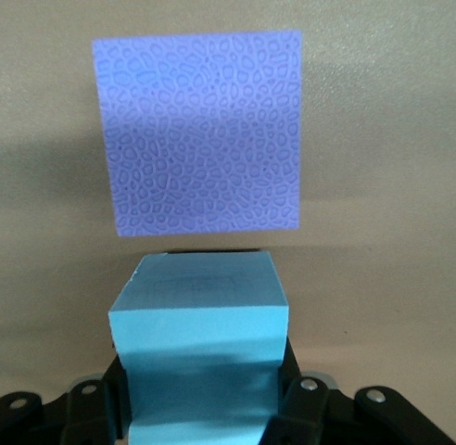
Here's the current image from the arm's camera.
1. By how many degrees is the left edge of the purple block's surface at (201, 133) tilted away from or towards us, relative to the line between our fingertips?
1° away
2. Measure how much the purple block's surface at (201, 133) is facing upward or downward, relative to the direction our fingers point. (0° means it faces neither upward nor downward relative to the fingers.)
12° down
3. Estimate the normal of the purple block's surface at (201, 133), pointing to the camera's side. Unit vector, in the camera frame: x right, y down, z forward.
x=-0.01, y=0.31, z=-0.95
